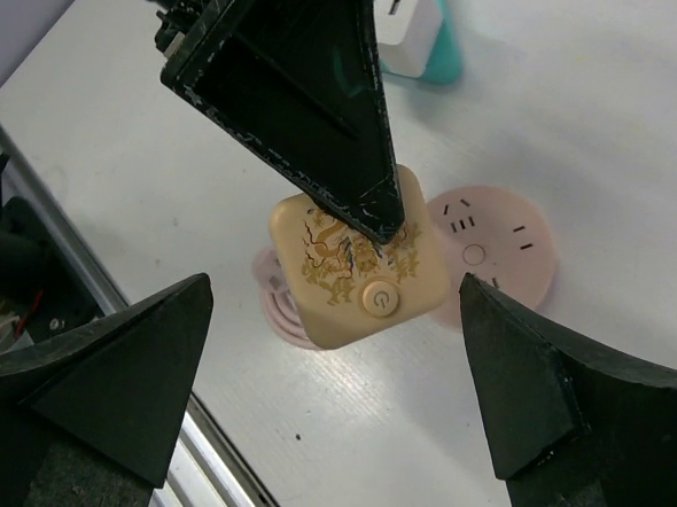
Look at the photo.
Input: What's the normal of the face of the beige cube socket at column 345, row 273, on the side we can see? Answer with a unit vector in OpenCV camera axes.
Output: (0.12, 0.07, -0.99)
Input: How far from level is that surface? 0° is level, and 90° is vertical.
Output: 33 degrees
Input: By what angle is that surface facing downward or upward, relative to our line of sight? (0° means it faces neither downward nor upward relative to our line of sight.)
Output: Down by 6 degrees
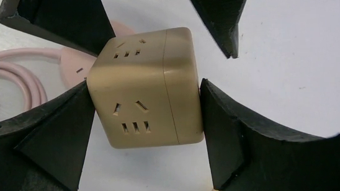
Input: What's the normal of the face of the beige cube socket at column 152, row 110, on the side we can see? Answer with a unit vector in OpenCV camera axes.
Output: (-0.03, 0.59, -0.81)
